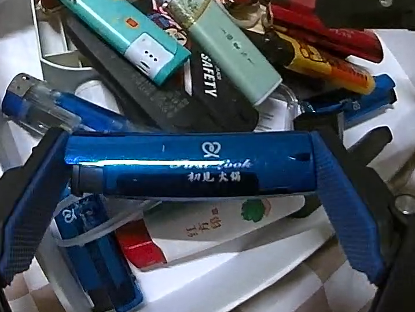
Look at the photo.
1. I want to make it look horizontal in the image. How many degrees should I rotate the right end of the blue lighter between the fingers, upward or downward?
0°.
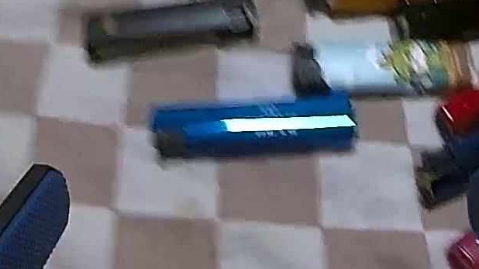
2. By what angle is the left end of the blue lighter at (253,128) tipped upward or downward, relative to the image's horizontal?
3° down.
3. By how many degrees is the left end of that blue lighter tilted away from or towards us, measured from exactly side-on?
2° towards.
